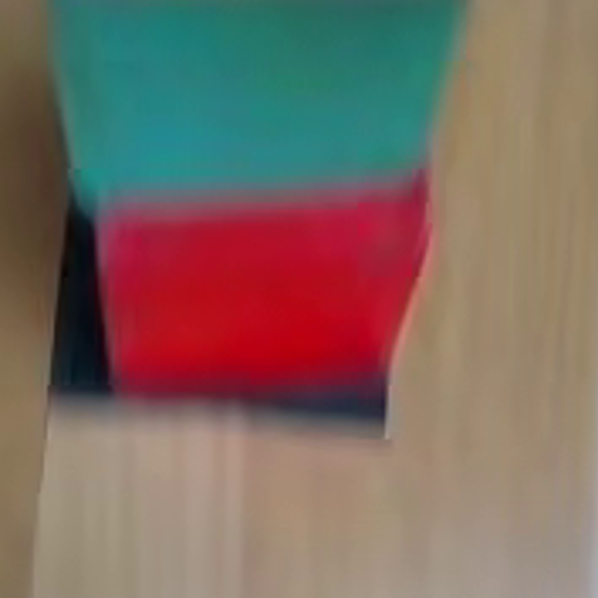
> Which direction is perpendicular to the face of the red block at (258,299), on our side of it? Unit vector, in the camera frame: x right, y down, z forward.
x=0.07, y=0.89, z=-0.46
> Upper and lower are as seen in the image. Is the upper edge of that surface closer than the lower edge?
Yes
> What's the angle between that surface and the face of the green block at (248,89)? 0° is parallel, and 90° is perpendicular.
1°
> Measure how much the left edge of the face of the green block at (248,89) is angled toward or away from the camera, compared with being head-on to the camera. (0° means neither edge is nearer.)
Toward by 4°
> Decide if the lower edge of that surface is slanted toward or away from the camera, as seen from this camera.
Away
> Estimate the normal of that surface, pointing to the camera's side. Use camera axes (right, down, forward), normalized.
x=0.06, y=0.88, z=-0.47
